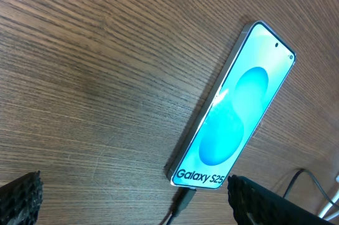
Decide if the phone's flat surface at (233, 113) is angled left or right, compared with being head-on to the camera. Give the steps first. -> Normal (right, down, forward): x=0.51, y=0.36, z=-0.78
Result: right
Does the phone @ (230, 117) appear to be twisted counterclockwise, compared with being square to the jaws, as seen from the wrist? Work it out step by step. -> Ends: upper (283, 27); lower (185, 193)
Axis, lower to upper (right, down, forward): x=0.46, y=-0.88, z=-0.11
Fingers: x=-0.13, y=-0.44, z=0.89
Result: no
